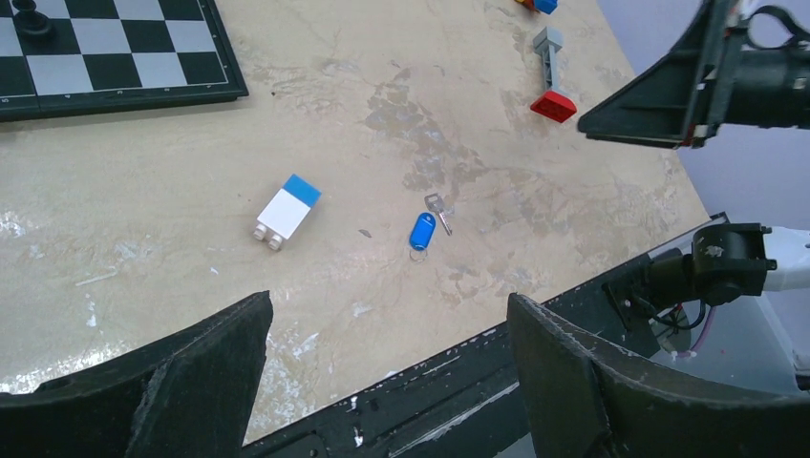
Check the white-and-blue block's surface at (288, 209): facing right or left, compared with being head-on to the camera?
right
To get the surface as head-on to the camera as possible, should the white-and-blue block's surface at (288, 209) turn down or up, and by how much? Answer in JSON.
{"turn": "down", "degrees": 22}
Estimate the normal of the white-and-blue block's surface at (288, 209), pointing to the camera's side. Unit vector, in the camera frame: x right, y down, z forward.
[0.42, -0.32, -0.85]
